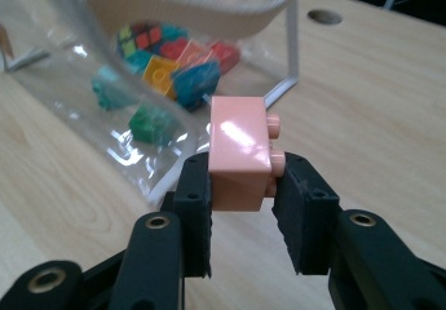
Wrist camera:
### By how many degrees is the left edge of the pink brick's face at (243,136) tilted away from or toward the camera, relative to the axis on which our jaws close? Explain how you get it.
Normal (right, down, forward): [-0.05, -0.59, -0.80]
Line between the fingertips: [1.00, 0.01, 0.01]
Result: Away by 4°

